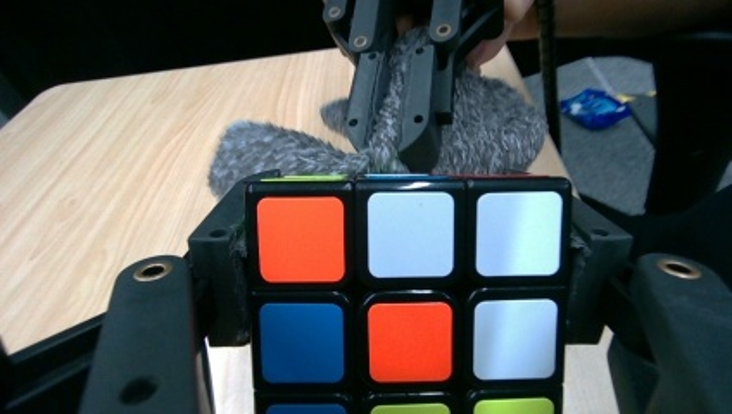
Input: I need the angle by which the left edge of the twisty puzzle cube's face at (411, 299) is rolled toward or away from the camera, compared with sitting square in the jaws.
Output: 1° away from the camera
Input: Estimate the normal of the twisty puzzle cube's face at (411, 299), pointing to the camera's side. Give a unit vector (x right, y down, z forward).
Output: [-0.02, 0.04, -1.00]
